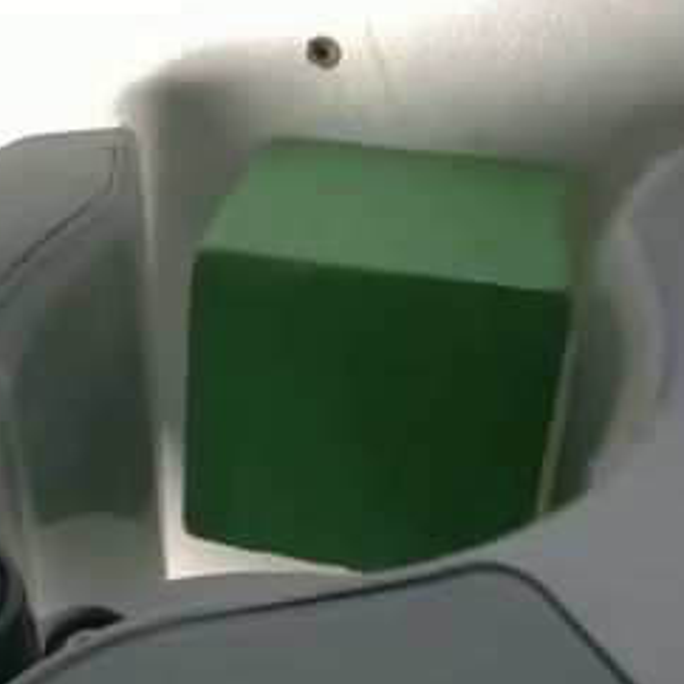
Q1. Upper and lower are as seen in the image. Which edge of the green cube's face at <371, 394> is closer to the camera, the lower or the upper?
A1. the upper edge

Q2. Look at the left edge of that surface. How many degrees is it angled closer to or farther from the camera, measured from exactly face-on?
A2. farther from the camera by 7°

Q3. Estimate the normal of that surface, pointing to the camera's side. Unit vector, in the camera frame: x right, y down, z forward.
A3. (-0.13, 0.31, -0.94)

